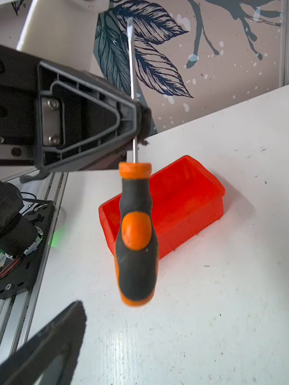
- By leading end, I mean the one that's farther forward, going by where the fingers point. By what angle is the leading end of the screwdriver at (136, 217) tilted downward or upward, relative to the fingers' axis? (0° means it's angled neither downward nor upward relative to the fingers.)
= 60 degrees upward.
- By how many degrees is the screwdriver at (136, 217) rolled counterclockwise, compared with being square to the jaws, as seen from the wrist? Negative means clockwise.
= 1
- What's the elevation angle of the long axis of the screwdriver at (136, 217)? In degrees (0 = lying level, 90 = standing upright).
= 42 degrees.
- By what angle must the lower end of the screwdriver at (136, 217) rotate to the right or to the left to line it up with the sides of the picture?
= Turn it 1 degree to the left.
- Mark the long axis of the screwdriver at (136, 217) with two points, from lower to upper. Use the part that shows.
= (137, 306) and (135, 136)
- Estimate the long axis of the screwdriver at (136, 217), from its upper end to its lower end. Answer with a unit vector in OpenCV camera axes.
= (0.01, 1.00, -0.03)
